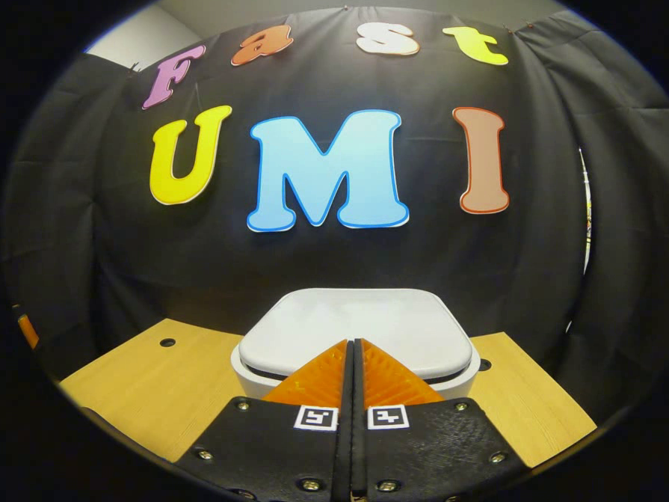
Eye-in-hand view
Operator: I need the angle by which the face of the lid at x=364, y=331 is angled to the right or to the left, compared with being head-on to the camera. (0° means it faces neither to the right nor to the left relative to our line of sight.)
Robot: 4 degrees right
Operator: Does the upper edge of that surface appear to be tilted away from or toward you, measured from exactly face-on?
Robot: away
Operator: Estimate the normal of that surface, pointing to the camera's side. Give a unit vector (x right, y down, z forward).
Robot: (0.02, -0.98, -0.18)
